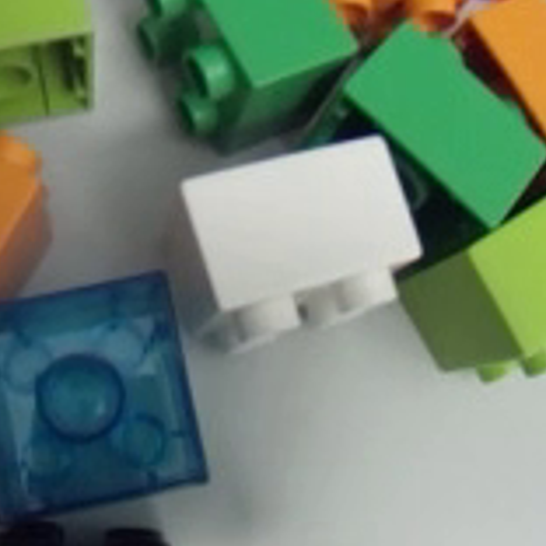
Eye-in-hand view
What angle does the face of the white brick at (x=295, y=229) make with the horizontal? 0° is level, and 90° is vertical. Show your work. Normal (right, down, forward): [0.21, -0.16, -0.96]
Up: [0.21, -0.20, -0.96]
Result: 2 degrees
